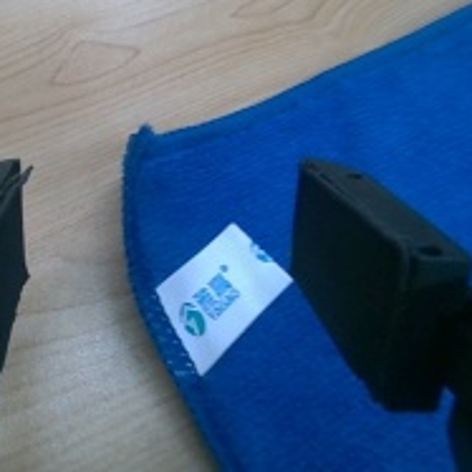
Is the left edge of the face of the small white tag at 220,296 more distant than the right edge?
no
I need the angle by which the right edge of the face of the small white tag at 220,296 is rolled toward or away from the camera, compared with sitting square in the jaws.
3° away
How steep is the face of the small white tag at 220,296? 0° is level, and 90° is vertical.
1°
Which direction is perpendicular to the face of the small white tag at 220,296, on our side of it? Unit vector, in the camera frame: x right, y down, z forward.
[0.26, -0.41, -0.88]
